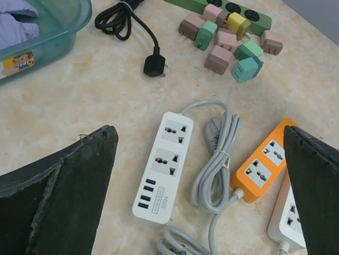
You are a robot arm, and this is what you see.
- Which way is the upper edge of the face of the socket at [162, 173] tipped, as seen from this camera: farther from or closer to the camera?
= Farther
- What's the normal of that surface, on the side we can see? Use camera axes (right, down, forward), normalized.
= (0.17, -0.48, -0.86)
